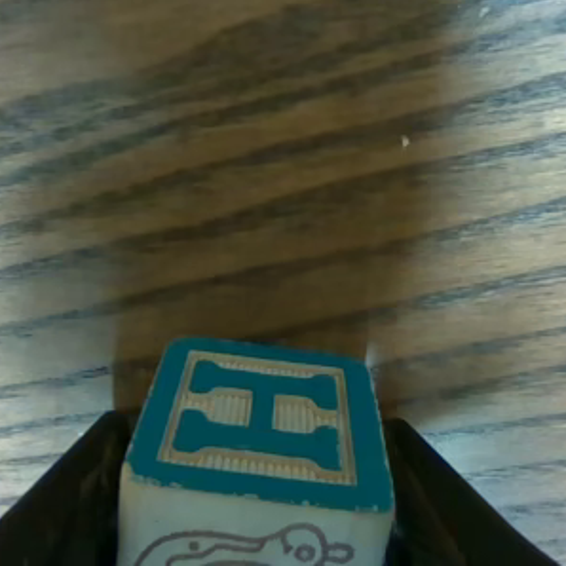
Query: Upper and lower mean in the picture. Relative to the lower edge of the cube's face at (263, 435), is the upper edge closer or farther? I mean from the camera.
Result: farther
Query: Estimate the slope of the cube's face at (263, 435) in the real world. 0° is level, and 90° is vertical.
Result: 86°
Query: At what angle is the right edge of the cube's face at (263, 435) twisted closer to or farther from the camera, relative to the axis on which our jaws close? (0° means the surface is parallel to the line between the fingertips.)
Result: farther from the camera by 6°
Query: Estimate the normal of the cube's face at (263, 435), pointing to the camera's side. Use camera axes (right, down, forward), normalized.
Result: (0.12, -0.86, -0.50)
